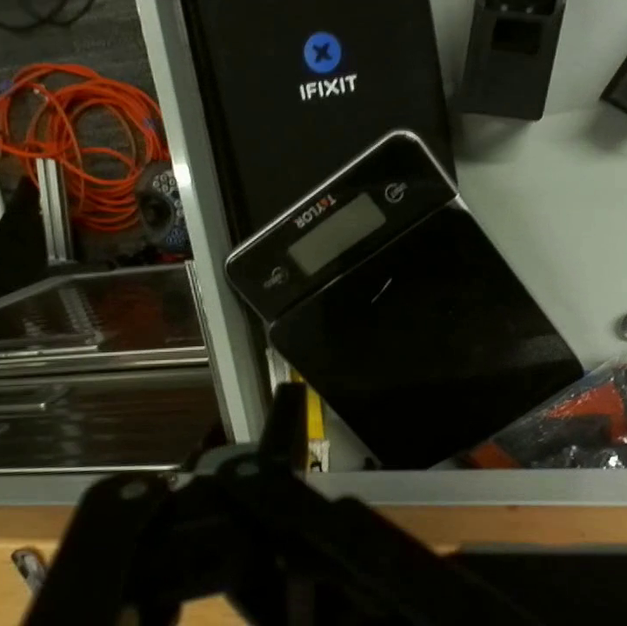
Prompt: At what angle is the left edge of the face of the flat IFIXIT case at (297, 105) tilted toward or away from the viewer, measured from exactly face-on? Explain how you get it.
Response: Normal (right, down, forward): [-0.23, 0.28, -0.93]
Result: away by 14 degrees

